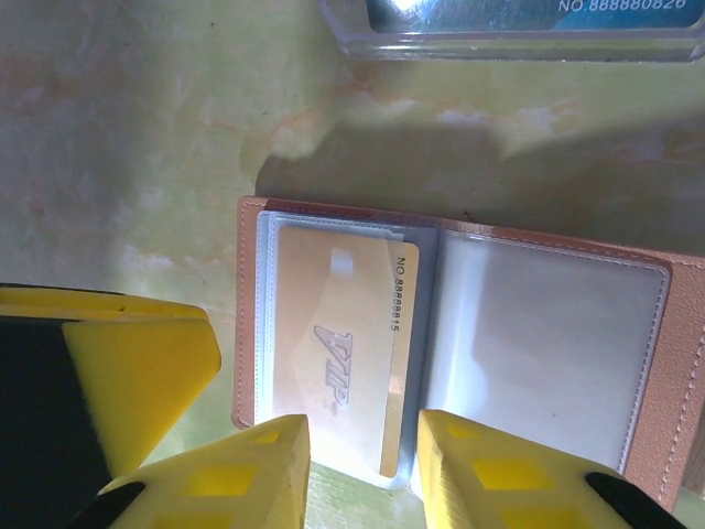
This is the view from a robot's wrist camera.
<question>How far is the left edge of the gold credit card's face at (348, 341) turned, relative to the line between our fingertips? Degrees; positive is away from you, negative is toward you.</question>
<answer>27</answer>
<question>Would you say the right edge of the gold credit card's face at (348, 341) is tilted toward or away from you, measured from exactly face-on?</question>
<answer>Toward</answer>
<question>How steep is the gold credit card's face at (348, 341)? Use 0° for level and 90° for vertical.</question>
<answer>2 deg</answer>
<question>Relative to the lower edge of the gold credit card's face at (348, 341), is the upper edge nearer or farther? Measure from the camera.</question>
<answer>Nearer</answer>
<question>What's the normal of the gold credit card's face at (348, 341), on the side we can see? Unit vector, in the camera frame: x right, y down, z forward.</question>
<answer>x=-0.47, y=0.15, z=-0.87</answer>
